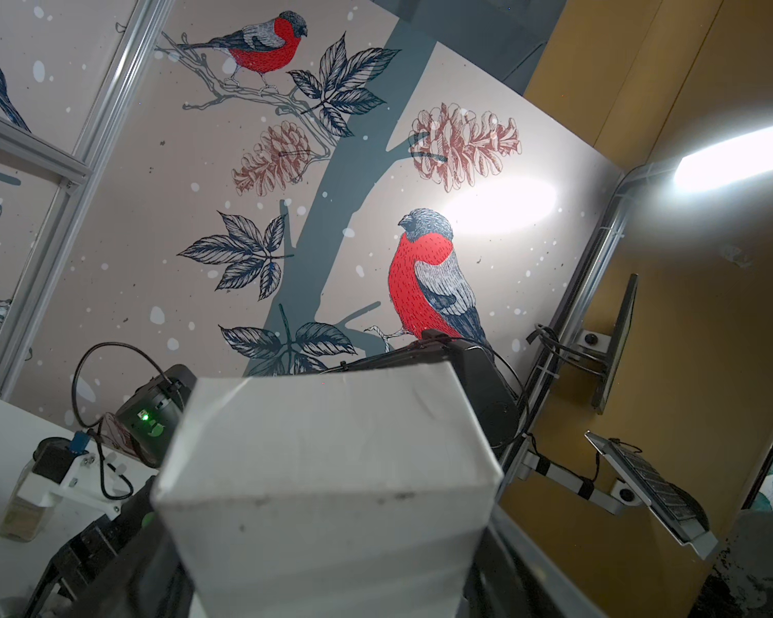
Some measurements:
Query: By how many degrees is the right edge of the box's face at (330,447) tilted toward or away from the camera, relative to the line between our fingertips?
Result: 1 degree toward
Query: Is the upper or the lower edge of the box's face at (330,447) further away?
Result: upper
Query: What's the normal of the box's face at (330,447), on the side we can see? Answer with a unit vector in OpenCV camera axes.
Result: x=0.07, y=-0.82, z=-0.57
